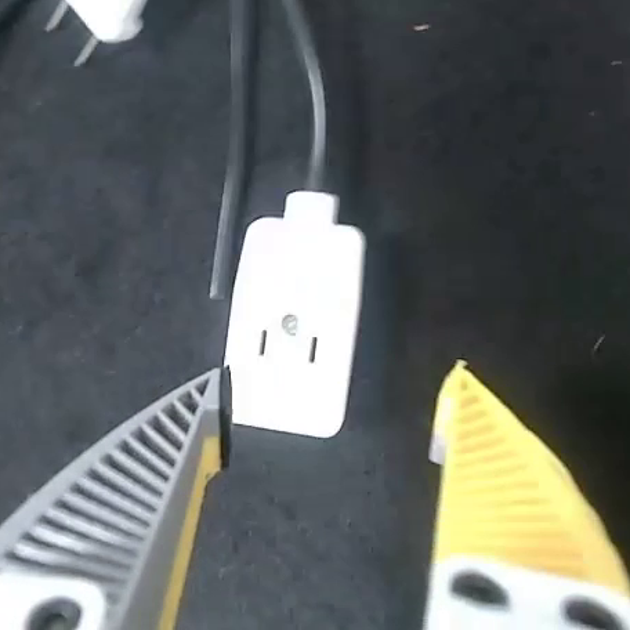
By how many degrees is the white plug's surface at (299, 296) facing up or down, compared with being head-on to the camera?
up by 6°
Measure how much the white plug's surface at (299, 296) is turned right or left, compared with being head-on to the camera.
left by 5°
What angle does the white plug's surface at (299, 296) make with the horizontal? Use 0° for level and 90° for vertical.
6°
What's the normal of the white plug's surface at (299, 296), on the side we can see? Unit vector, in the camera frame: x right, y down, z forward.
[-0.05, -0.07, -1.00]
